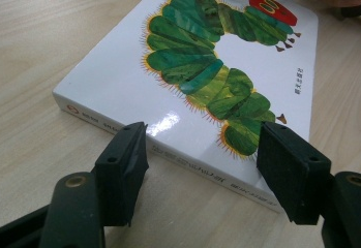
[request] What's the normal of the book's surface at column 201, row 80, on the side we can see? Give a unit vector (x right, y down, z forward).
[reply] (0.22, -0.48, -0.85)
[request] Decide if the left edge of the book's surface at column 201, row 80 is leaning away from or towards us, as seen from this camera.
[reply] towards
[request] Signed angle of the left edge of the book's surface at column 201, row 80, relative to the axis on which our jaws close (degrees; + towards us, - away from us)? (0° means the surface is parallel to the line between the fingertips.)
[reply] 13
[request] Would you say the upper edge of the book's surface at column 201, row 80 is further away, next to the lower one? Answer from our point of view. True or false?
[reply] true
